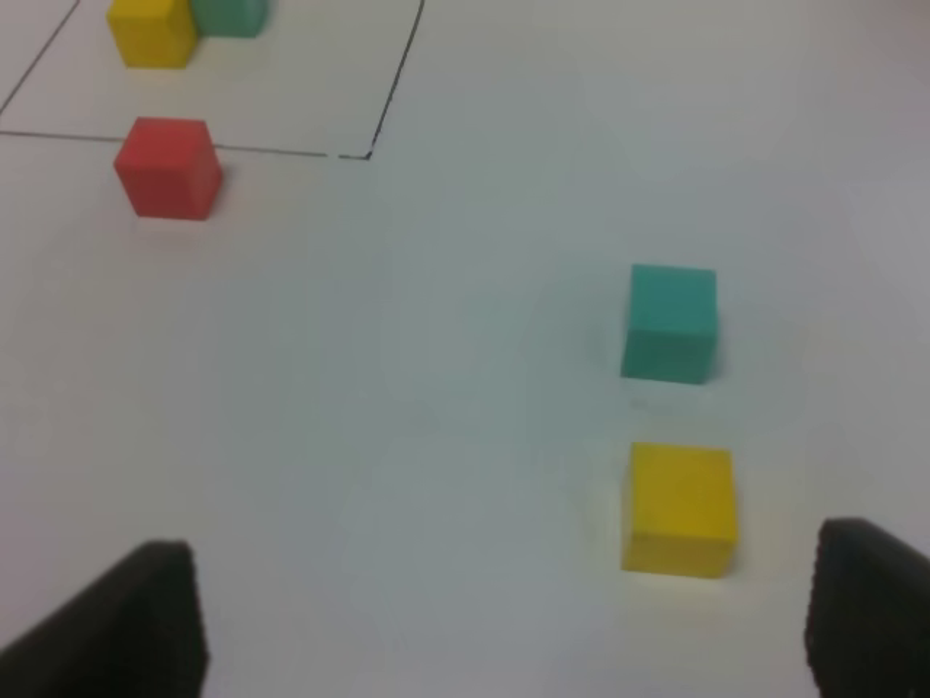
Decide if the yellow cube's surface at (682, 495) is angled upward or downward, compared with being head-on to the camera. Up.
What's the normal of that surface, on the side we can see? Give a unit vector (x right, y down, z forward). [-0.06, -0.56, -0.82]
